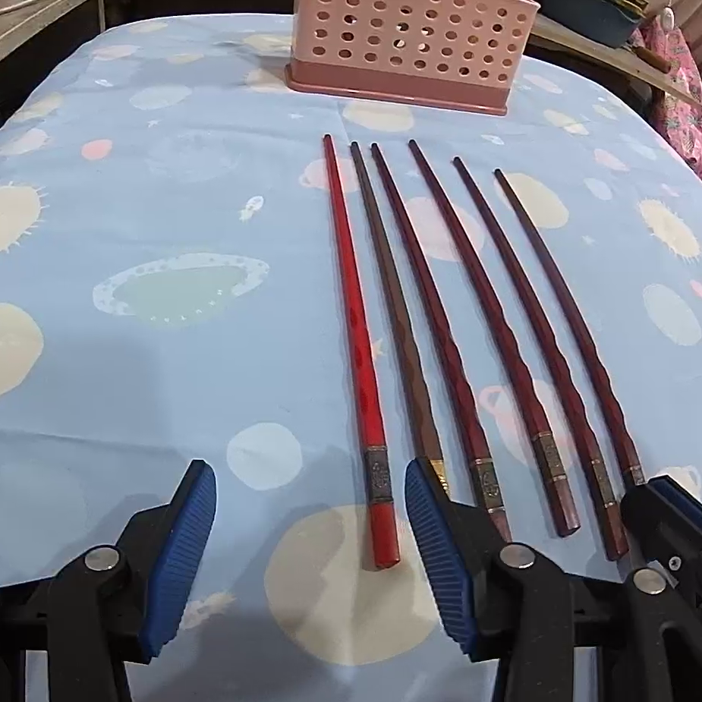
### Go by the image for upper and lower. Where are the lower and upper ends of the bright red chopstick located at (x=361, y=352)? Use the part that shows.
(x=387, y=569) and (x=326, y=135)

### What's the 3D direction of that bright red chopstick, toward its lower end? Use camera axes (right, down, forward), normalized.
[0.11, 0.82, -0.56]

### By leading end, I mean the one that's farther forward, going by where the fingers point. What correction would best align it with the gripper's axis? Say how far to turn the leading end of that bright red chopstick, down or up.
Turn it down by 40°.

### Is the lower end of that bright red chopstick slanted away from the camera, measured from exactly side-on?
No.

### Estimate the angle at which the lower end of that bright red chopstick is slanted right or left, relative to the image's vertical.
Right by 8°.

